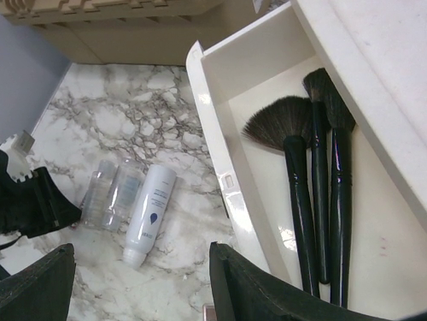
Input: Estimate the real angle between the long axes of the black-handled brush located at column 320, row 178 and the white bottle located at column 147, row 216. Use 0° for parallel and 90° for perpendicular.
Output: 14°
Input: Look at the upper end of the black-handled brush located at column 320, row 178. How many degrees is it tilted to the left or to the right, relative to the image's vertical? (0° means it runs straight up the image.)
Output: To the left by 2°
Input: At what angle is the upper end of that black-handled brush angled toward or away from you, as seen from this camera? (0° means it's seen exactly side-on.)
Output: Away from me by 20°
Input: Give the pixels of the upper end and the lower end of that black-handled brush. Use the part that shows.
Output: column 316, row 69 and column 323, row 283
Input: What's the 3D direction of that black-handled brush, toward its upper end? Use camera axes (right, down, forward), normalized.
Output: (0.04, -0.93, 0.37)
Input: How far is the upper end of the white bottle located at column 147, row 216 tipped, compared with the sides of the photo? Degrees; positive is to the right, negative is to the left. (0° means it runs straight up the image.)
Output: 18
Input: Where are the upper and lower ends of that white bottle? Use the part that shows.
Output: column 163, row 166 and column 131, row 267
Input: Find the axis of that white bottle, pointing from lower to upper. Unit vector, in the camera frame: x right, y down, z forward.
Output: (0.27, -0.92, 0.30)
